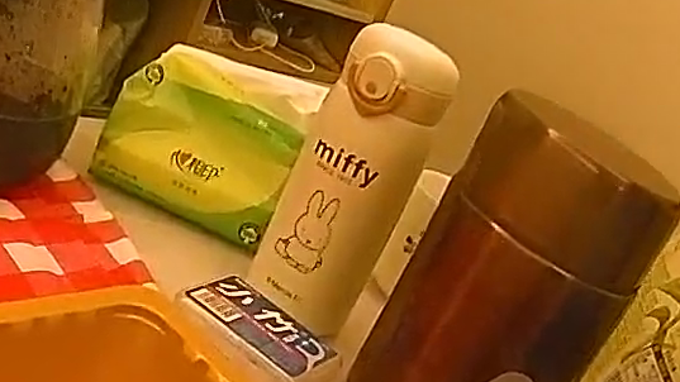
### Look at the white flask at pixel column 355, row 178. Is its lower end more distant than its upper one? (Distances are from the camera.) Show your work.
Ends: lower column 291, row 320; upper column 416, row 35
Axis, upper to lower (right, down, forward): x=-0.39, y=0.87, z=0.32
Result: Yes

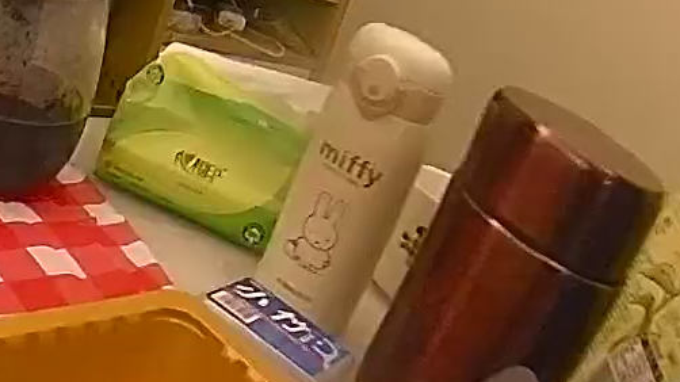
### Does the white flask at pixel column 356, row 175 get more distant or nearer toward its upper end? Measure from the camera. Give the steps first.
Ends: upper column 412, row 35; lower column 294, row 314
Axis, lower to upper (right, down, forward): x=0.40, y=-0.86, z=-0.32
Result: Nearer

